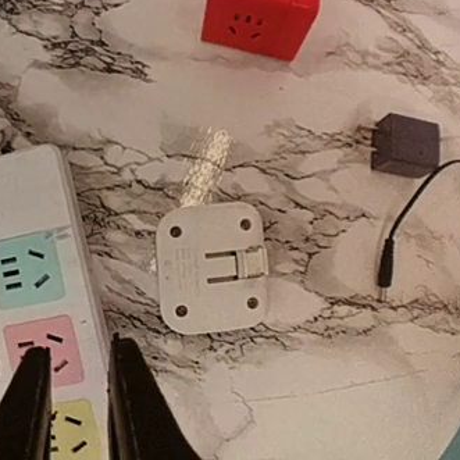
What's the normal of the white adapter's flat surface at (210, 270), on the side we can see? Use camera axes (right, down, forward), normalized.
[0.17, -0.13, -0.98]
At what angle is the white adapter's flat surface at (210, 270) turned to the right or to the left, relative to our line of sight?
8° right
